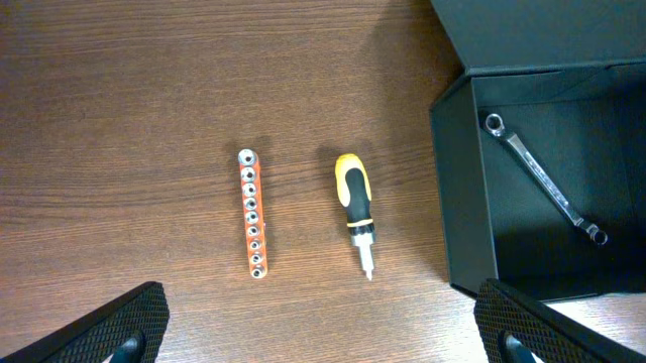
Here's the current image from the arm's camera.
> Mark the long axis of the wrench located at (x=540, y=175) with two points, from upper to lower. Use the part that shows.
(x=489, y=114) and (x=599, y=246)
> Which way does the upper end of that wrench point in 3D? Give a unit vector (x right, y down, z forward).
(-0.63, -0.77, 0.04)
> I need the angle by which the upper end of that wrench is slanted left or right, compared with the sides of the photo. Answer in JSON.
{"direction": "left", "degrees": 40}
